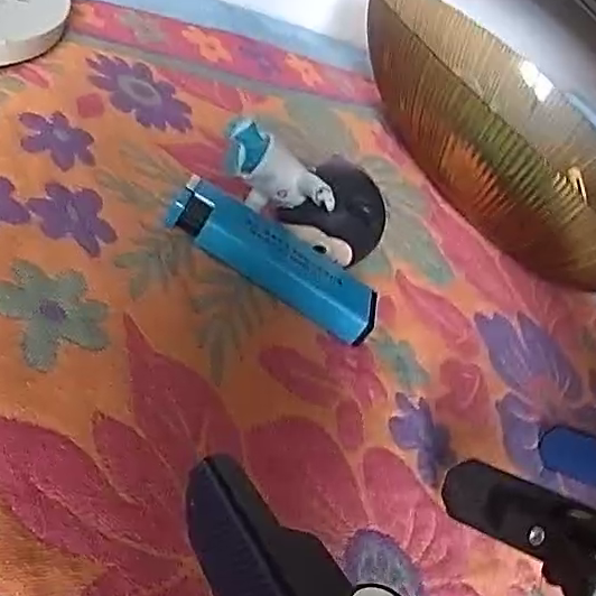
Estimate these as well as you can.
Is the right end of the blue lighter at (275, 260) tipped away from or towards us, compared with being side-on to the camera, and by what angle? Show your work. Ends: right (372, 328); left (176, 196)
Axis, left to right (right, down, forward): (0.82, 0.54, 0.19)
Result: Away by 8°.
